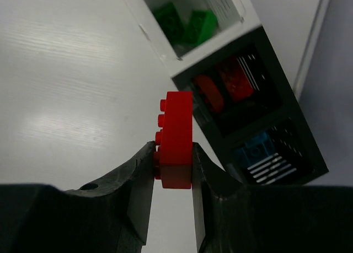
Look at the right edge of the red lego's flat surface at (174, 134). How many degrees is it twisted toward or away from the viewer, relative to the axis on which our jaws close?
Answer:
away from the viewer by 1°
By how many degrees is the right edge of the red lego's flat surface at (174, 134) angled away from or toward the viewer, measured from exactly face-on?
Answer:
toward the viewer by 1°
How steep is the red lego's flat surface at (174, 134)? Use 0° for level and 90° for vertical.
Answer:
50°
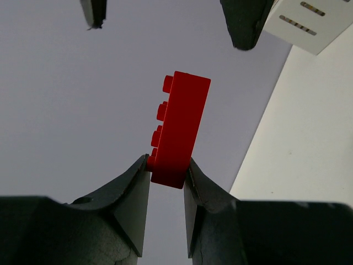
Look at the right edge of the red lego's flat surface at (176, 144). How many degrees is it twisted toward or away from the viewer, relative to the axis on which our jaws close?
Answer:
toward the viewer by 4°
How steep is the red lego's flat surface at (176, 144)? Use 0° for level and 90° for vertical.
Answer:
80°
